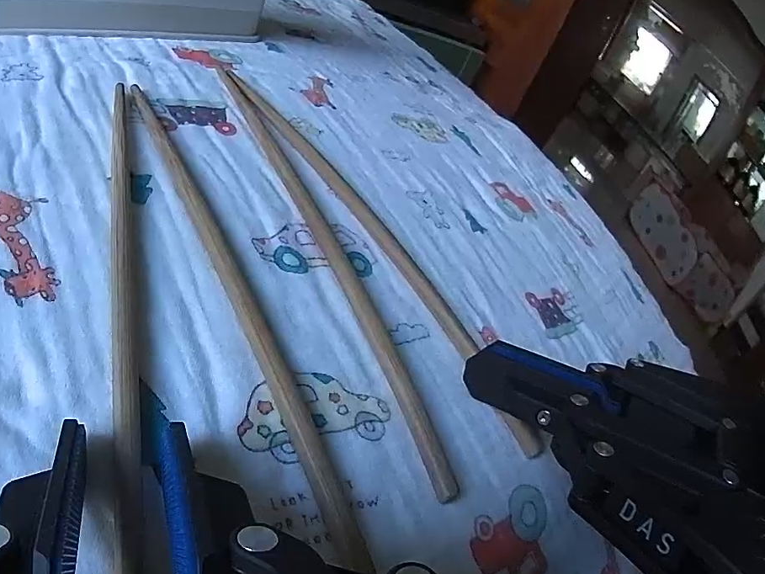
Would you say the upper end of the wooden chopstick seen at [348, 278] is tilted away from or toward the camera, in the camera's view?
Away

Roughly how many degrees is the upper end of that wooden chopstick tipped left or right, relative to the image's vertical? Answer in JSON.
{"direction": "left", "degrees": 28}

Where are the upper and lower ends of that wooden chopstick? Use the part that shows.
[216, 70] and [449, 501]

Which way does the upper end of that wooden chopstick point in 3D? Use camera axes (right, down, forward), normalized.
(-0.45, -0.77, 0.45)

